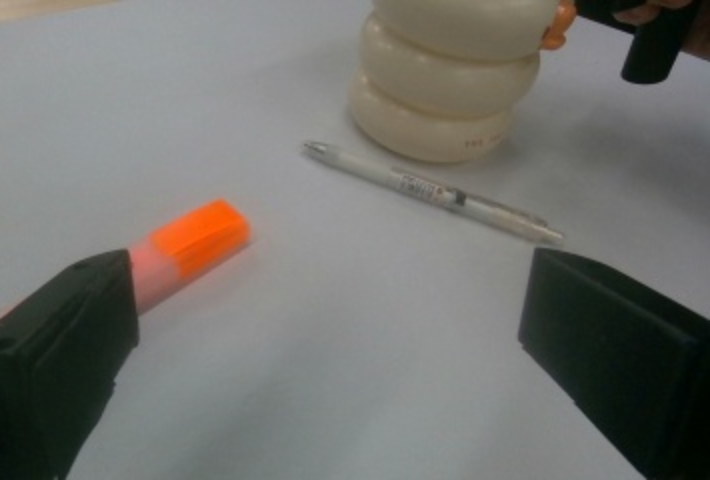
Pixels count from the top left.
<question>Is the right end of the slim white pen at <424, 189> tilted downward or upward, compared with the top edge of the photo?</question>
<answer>Downward</answer>
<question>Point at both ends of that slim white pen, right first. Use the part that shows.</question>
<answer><564, 238> and <303, 147></answer>
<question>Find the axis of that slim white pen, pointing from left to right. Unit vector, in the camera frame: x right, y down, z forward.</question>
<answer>(0.93, 0.36, -0.04)</answer>
